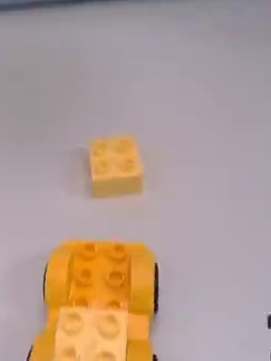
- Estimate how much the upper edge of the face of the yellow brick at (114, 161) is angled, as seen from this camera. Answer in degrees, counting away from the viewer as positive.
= 44
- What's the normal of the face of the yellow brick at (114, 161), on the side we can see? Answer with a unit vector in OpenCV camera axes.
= x=-0.07, y=-0.66, z=-0.75
